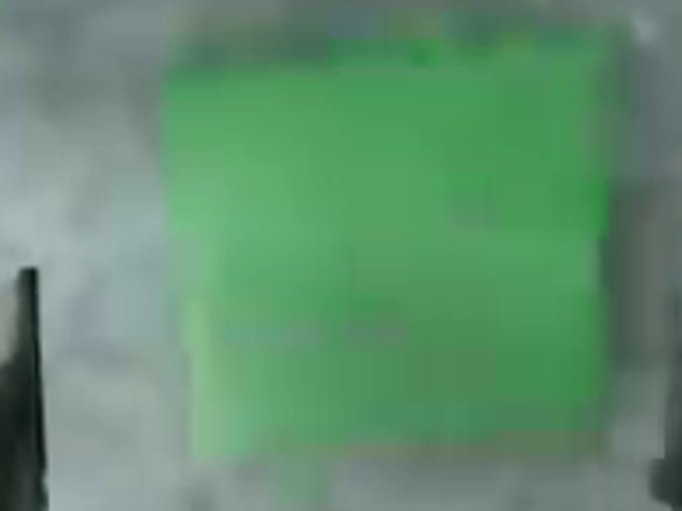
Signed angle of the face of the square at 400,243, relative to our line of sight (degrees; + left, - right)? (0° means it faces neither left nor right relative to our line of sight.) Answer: -5
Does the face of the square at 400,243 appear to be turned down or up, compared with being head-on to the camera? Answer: Down.
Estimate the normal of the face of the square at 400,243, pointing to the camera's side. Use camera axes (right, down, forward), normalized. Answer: [0.06, 0.31, -0.95]
